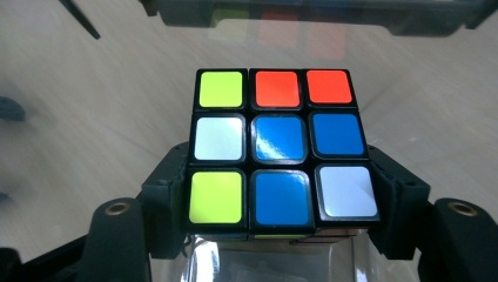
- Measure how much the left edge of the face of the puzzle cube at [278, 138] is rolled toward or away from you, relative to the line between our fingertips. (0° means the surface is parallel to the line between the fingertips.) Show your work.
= Normal (right, down, forward): x=0.00, y=-0.41, z=-0.91
Line between the fingertips: x=1.00, y=0.01, z=0.01
Result: 0 deg.
